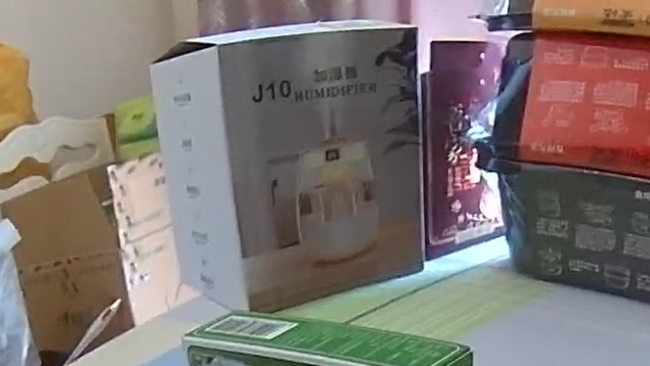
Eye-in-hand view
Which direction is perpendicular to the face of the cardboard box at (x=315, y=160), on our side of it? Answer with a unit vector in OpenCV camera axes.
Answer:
(0.47, 0.11, -0.88)
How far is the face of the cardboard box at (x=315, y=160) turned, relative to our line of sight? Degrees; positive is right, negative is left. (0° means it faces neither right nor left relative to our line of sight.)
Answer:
28
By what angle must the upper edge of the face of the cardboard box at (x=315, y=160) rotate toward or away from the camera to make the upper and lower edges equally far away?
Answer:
Turn it away from the camera by 5°.
